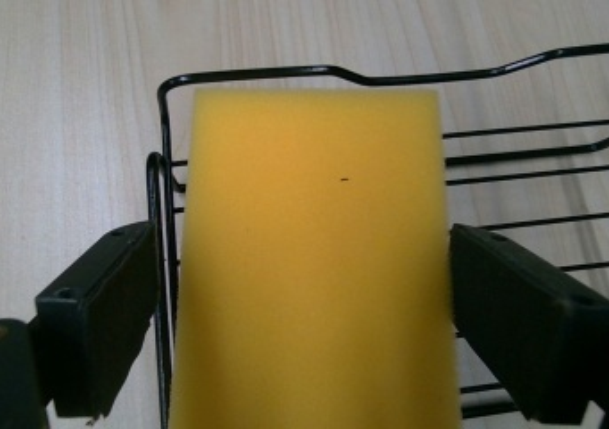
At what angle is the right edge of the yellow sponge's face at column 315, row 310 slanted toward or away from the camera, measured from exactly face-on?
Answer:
Away from the camera by 10°.
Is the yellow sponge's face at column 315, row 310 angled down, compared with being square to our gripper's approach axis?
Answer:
No.
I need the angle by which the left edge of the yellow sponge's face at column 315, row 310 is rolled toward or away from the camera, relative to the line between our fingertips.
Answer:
Toward the camera by 2°.
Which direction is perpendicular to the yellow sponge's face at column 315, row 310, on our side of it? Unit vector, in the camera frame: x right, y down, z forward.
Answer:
[0.15, -0.13, -0.98]
